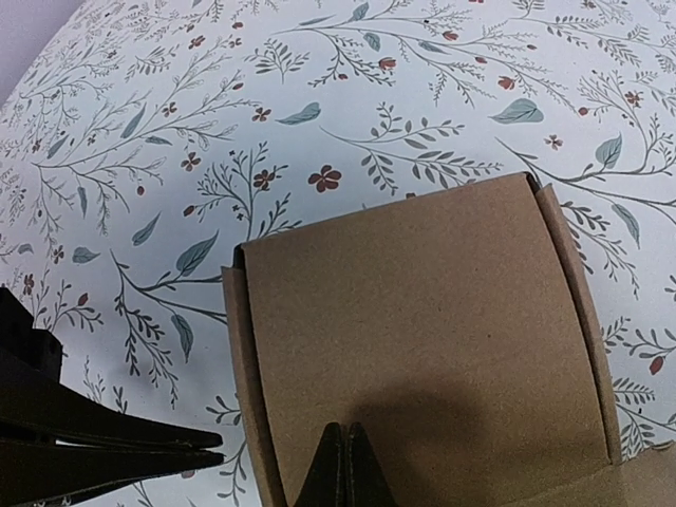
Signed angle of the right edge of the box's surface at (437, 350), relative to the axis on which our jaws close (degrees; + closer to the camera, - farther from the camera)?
11
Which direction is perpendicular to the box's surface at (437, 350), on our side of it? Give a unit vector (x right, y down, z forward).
(-0.21, -0.31, -0.93)
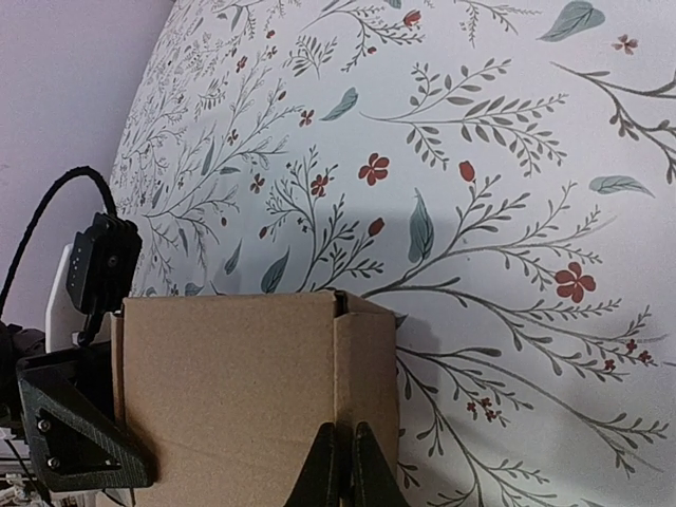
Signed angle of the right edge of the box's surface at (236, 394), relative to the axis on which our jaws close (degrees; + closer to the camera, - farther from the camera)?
22
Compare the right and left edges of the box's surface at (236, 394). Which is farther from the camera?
The left edge.
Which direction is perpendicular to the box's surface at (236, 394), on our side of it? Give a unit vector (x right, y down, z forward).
(-0.39, -0.15, -0.91)
